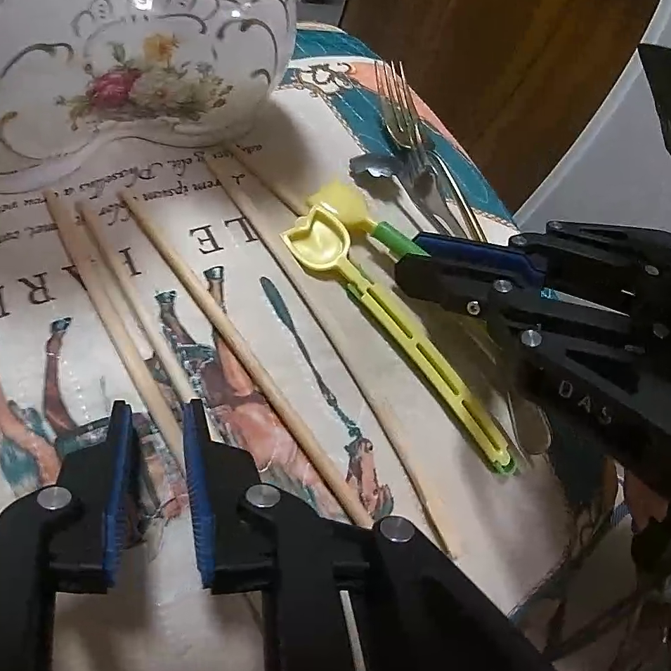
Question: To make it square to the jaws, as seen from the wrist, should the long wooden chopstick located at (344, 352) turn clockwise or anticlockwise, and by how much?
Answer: turn it 32° clockwise

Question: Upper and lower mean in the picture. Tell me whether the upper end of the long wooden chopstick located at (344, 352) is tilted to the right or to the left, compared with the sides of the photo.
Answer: left

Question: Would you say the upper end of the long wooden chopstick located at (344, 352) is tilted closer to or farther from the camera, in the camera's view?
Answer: farther

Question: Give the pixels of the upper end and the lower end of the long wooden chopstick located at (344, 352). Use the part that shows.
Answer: (209, 159) and (453, 557)

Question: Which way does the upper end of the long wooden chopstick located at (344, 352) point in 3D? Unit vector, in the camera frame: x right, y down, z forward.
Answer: x=-0.54, y=-0.83, z=0.15

